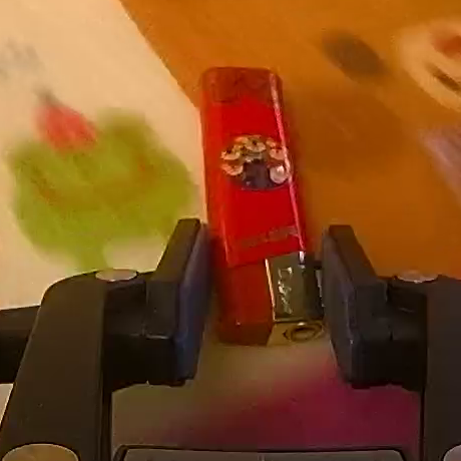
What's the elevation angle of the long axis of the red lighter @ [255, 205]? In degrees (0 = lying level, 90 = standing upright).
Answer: 7°
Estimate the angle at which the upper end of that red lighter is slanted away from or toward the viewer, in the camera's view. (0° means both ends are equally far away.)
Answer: Away by 48°
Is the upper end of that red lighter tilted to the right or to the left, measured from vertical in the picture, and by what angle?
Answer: Left by 7°
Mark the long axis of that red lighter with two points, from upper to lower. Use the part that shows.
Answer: [236, 65] and [273, 345]
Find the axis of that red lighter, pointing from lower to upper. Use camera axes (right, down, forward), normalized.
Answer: [-0.07, -0.72, 0.69]
